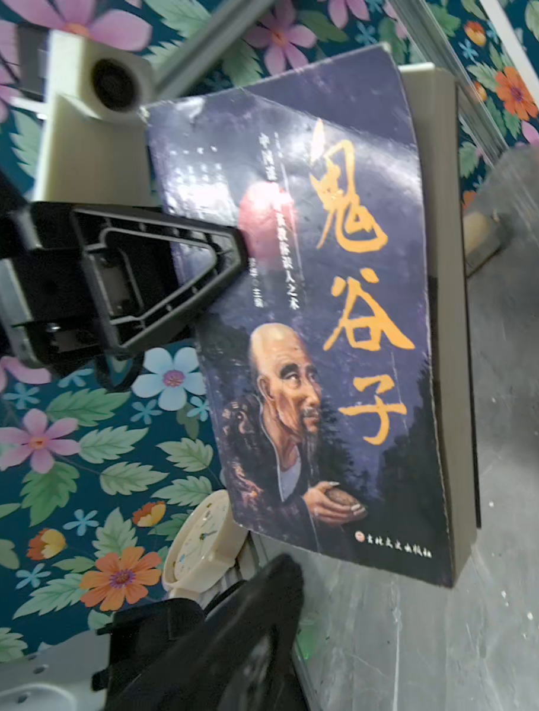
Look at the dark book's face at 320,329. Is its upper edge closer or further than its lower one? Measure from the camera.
closer

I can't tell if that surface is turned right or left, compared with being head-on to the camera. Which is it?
left

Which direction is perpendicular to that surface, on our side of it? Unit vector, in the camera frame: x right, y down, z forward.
[-0.73, 0.28, -0.63]

